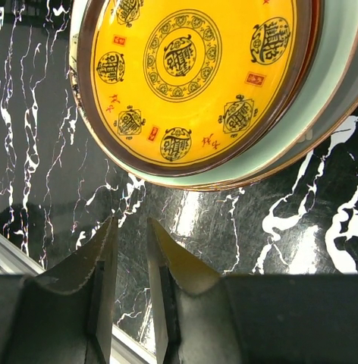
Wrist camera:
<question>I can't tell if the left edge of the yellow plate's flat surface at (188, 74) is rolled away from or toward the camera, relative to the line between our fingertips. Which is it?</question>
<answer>away from the camera</answer>
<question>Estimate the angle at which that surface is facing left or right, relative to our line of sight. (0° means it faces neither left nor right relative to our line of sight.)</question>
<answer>28 degrees left</answer>
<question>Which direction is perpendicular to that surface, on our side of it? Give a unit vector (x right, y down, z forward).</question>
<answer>(-0.48, 0.13, -0.87)</answer>
